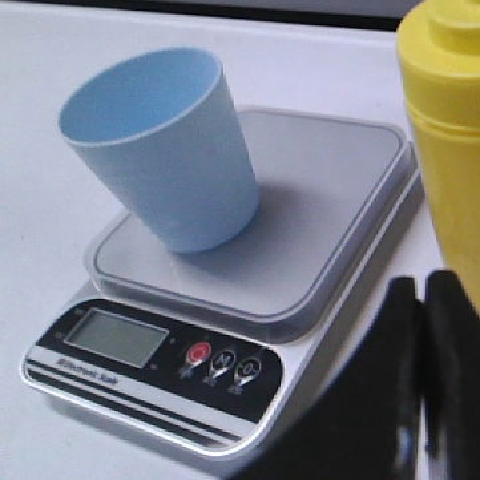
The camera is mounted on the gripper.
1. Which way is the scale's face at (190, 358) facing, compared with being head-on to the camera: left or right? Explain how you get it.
Normal (right, down, forward): (-0.42, -0.57, -0.71)
Result: left
